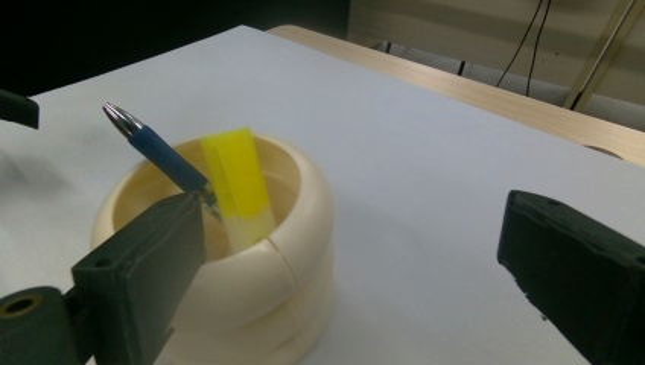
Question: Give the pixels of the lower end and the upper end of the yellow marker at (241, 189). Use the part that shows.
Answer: (257, 245) and (224, 132)

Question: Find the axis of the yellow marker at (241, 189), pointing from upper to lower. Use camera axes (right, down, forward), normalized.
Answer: (0.26, 0.96, 0.11)

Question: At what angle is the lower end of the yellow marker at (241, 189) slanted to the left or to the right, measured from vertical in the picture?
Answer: to the right by 16°

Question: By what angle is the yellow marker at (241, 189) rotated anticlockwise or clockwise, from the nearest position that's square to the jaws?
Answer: anticlockwise by 16°

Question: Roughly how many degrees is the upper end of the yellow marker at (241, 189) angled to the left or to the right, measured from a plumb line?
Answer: 0°

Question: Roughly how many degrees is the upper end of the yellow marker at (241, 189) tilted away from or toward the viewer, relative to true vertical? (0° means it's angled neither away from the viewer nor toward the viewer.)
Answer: away from the viewer by 39°

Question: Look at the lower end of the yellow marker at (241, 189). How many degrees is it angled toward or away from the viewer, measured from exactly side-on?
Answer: away from the viewer by 4°

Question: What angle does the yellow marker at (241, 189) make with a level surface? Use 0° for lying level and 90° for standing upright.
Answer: 51°

